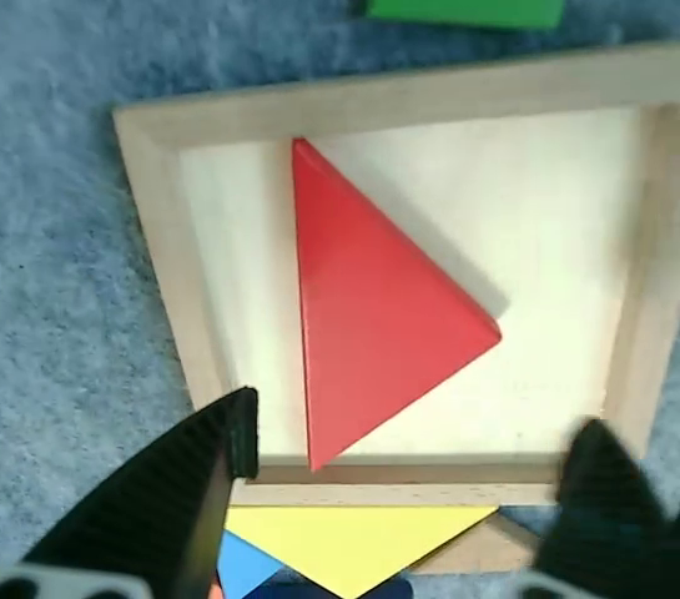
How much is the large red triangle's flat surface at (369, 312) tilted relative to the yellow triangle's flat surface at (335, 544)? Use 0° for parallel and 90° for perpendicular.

0°

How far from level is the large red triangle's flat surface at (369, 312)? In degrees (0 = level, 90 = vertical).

1°

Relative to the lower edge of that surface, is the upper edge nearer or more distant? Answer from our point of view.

nearer

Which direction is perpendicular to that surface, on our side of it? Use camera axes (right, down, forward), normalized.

x=-0.03, y=0.49, z=-0.87

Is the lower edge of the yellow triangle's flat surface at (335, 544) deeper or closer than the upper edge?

deeper

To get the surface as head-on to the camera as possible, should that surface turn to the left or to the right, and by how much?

turn it right by 4°

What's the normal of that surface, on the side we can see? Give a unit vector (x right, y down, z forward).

x=-0.02, y=0.49, z=-0.87

